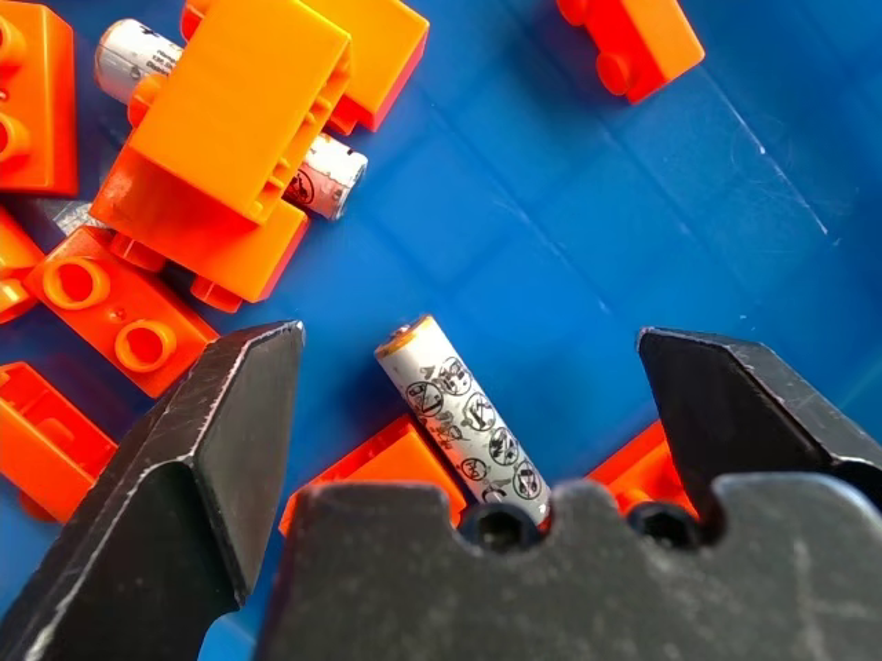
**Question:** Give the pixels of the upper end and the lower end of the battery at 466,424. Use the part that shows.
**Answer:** 396,331 and 540,524

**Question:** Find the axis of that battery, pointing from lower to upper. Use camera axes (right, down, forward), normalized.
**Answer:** x=-0.57, y=-0.79, z=-0.21

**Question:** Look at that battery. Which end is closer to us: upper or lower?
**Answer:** Upper.

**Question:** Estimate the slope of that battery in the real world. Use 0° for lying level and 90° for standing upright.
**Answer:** 2 degrees.

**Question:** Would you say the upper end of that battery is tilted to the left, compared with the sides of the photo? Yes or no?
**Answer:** Yes.

